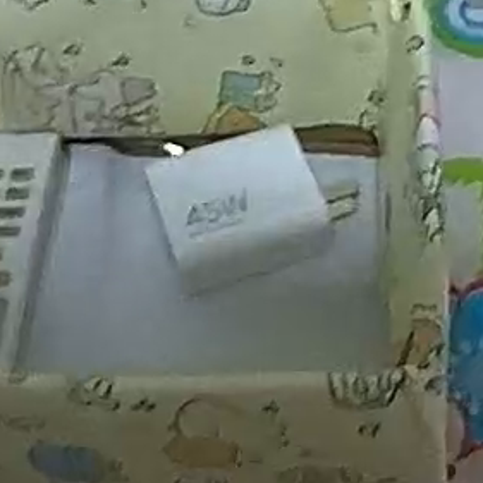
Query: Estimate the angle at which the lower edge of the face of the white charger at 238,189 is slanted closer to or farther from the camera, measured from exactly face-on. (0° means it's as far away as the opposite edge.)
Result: 35° closer to the camera
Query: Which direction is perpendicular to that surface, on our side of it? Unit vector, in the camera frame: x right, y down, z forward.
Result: (-0.05, -0.53, -0.85)
